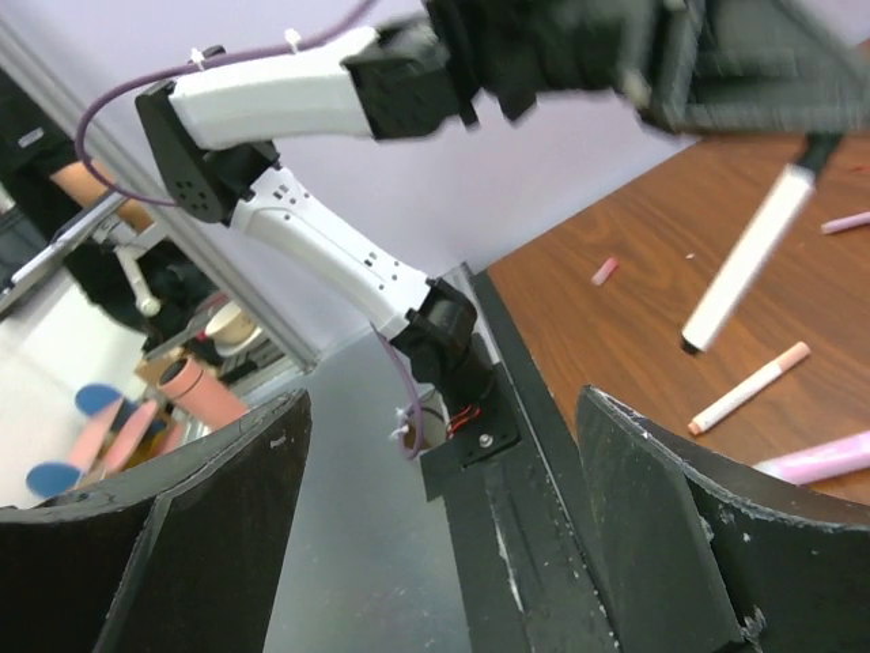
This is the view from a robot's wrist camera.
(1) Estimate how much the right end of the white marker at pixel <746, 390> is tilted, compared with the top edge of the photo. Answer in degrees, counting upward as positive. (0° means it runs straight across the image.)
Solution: 36
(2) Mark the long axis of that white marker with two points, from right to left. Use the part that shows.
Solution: <806, 346> and <690, 431>
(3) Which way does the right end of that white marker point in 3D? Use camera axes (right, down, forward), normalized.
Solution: (0.81, -0.59, -0.01)
